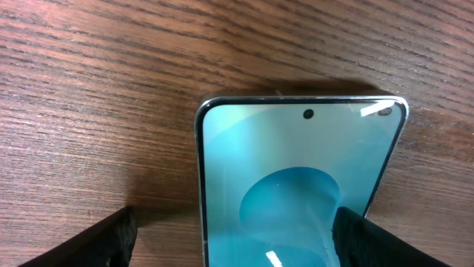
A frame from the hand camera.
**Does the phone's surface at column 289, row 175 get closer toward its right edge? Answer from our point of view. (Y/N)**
N

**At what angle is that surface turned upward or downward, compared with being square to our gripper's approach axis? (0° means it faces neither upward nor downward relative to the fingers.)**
down by 1°

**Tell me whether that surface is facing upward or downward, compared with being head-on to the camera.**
down

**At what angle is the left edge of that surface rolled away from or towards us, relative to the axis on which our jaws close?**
towards by 8°

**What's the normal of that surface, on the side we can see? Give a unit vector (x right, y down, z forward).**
[0.13, 0.45, -0.88]

